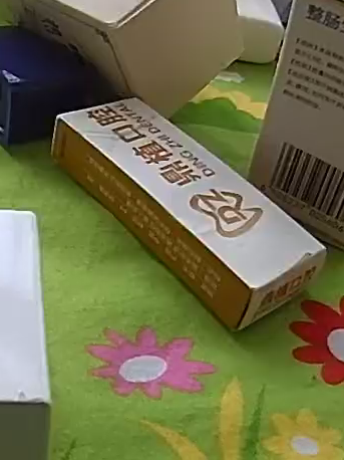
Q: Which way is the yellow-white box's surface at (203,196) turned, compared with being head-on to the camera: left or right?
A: Right
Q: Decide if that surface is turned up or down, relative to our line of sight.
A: Up
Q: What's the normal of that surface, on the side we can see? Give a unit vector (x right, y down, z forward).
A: (0.19, -0.72, -0.67)
